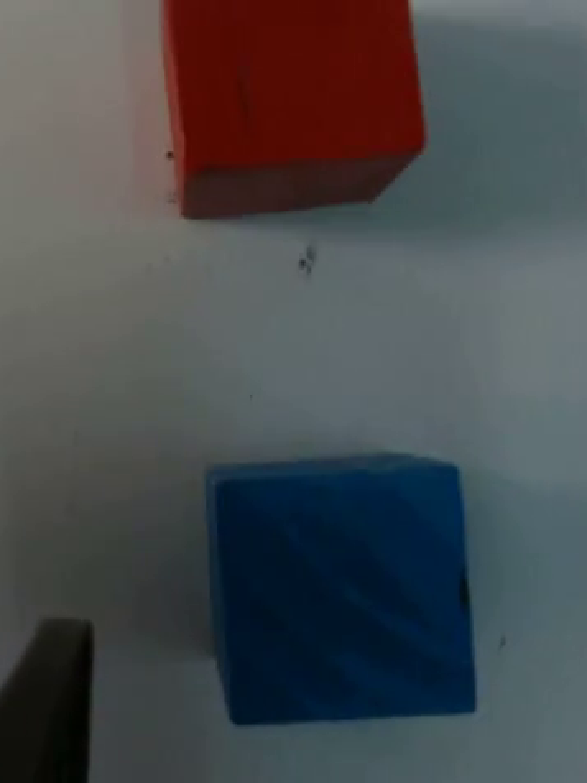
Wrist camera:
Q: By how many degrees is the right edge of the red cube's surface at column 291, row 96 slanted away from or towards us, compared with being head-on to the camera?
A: 6° away.
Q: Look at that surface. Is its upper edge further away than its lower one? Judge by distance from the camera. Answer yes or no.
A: Yes.
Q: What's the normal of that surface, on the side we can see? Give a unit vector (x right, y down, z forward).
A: [0.11, -0.09, -0.99]
